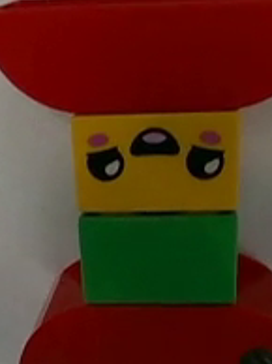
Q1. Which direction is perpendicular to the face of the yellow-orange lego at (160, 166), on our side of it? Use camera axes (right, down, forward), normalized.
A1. (-0.06, 0.29, -0.96)

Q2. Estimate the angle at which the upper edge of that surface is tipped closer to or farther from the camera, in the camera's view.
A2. 15° closer

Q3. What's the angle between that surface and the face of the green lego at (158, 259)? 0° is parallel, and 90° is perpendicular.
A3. 0°

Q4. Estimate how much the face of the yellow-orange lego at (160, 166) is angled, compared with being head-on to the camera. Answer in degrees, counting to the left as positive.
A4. 2

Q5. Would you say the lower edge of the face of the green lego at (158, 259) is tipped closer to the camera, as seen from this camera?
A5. no

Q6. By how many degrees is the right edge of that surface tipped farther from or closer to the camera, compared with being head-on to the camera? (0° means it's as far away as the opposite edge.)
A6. 2° closer

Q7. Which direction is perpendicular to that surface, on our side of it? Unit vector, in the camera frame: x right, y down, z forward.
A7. (-0.06, 0.29, -0.96)

